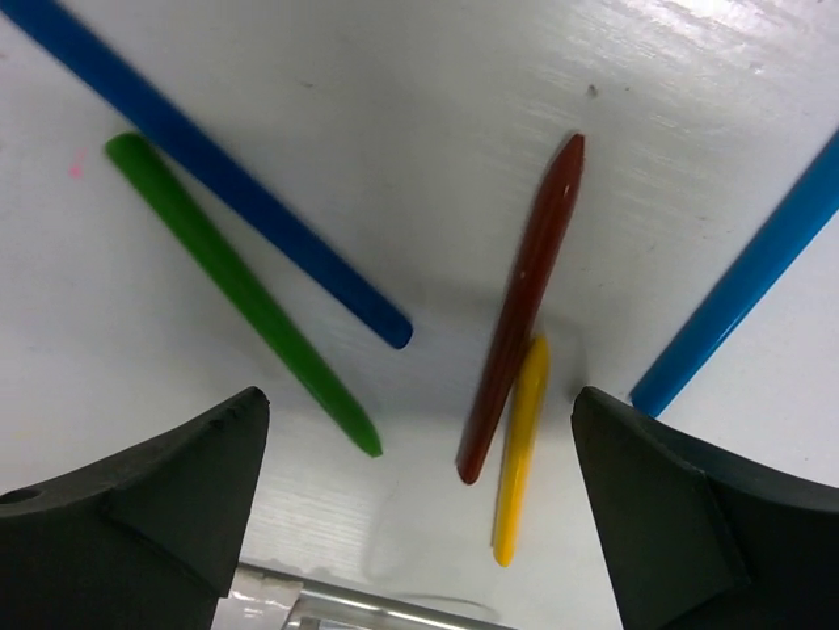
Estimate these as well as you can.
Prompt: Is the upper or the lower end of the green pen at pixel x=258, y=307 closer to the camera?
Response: The upper end.

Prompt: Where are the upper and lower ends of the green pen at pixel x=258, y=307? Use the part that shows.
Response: x=115, y=137 and x=382, y=453

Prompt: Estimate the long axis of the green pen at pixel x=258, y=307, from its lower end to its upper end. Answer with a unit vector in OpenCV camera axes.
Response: x=-0.45, y=-0.72, z=-0.53

